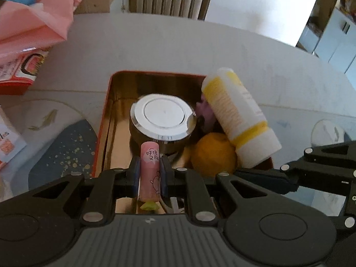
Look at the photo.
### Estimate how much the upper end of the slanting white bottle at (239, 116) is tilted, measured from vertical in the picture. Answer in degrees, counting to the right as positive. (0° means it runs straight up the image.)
-30

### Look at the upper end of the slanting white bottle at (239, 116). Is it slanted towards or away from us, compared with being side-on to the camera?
away from us

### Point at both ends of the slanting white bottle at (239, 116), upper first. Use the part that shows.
(212, 72) and (263, 161)

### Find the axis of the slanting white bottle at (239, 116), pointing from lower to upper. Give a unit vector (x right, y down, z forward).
x=-0.38, y=-0.86, z=0.34

